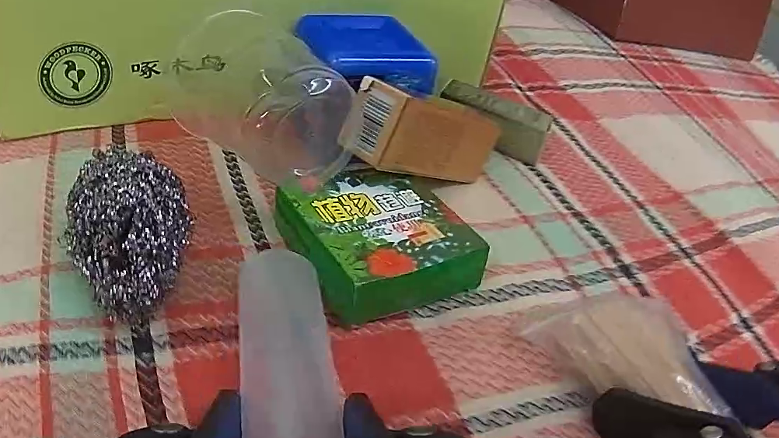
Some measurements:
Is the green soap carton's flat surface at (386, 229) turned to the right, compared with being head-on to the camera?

yes

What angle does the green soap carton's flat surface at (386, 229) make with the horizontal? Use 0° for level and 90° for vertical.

3°

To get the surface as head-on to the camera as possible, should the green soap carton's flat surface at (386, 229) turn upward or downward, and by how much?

turn it 52° down

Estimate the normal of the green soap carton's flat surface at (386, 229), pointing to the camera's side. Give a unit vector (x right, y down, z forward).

x=0.21, y=-0.78, z=-0.59

